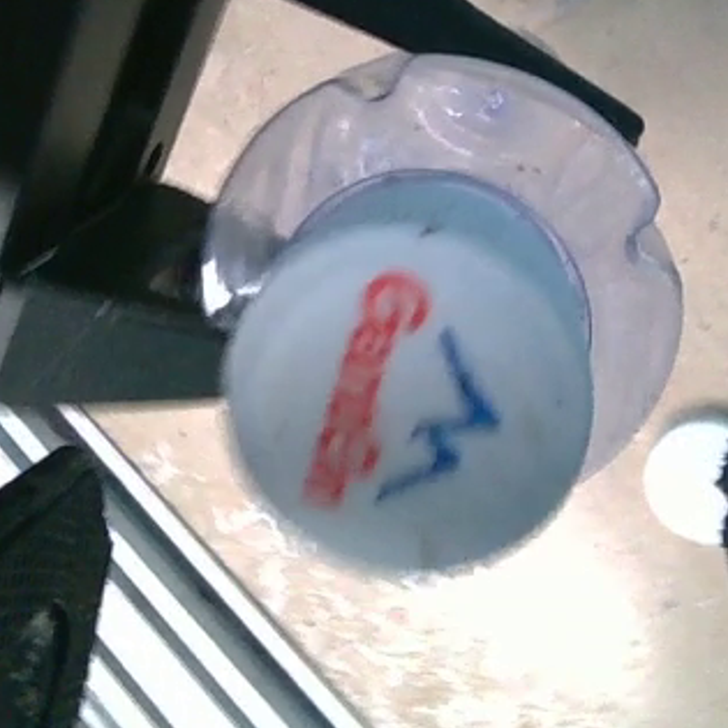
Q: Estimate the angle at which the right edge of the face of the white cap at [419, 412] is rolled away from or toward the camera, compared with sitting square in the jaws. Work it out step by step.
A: Normal (right, down, forward): (-0.12, 0.35, -0.93)
Line between the fingertips: (1.00, 0.00, -0.06)
Result: Toward the camera by 3 degrees.
